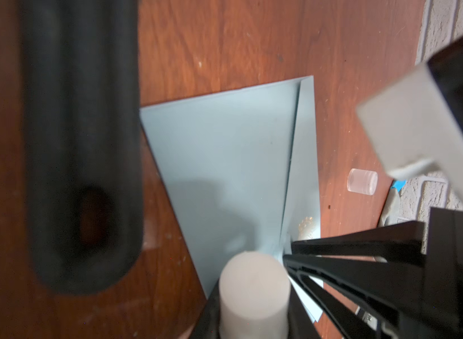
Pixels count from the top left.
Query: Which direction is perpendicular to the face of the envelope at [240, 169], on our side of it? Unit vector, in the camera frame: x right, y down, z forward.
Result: x=0.62, y=0.13, z=-0.77
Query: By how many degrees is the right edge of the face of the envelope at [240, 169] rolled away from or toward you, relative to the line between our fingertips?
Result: away by 44°
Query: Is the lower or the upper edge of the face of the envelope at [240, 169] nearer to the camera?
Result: upper
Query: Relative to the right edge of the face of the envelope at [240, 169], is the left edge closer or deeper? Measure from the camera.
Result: closer
